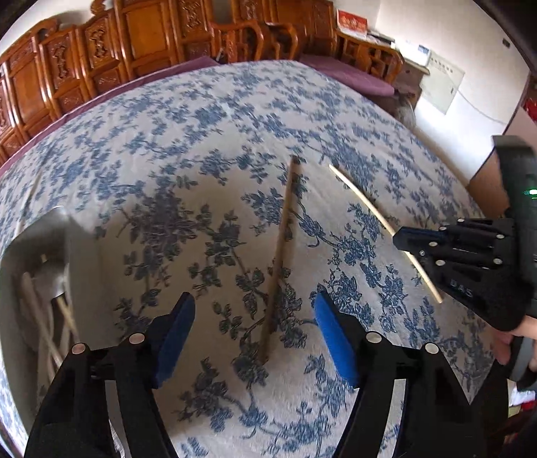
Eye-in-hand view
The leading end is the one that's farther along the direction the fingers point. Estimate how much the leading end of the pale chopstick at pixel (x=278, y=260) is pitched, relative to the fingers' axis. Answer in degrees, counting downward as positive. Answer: -46
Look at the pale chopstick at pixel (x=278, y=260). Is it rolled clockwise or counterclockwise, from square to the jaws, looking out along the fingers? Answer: Clockwise
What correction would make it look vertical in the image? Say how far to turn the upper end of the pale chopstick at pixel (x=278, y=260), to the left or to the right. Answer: Turn it 9° to the left
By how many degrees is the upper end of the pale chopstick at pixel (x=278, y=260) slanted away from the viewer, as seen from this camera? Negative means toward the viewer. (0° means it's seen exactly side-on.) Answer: 32
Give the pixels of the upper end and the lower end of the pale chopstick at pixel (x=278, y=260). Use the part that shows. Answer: (x=292, y=156) and (x=259, y=363)
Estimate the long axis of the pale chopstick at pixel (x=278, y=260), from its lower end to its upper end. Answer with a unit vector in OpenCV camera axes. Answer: x=0.16, y=-0.83, z=0.53
